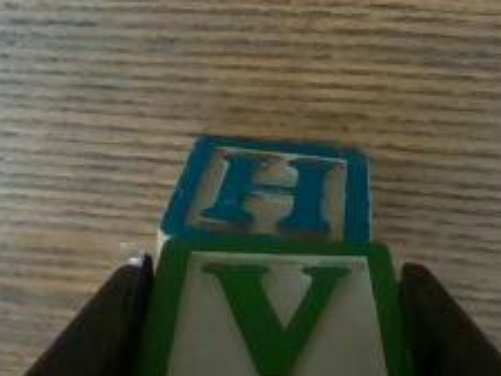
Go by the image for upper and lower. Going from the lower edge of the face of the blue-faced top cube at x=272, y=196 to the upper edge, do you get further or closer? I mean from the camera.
Further

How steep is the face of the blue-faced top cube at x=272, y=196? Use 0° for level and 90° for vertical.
89°

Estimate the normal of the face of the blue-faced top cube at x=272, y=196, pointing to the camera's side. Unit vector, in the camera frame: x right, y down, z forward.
(0.06, -0.85, -0.52)

